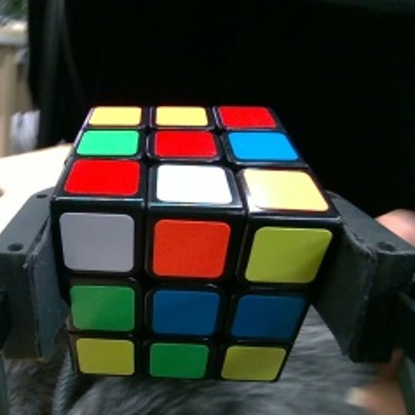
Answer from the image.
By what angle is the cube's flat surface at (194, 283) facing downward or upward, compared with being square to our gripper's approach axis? down by 12°
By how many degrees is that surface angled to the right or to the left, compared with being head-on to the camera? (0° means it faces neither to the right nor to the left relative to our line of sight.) right by 4°
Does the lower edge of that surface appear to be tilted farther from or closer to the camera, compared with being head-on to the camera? farther
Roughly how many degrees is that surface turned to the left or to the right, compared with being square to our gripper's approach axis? left by 3°
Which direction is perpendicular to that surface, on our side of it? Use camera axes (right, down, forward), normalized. [0.09, 0.51, -0.86]
